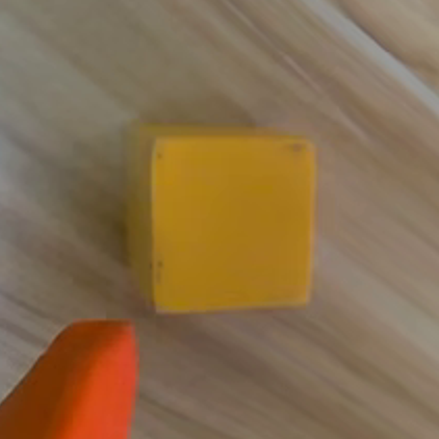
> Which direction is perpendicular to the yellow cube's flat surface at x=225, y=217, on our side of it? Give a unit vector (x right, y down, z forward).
x=0.22, y=0.16, z=-0.96
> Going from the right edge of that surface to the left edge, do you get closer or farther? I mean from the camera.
Closer
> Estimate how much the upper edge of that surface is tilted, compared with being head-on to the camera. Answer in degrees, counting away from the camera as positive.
-9
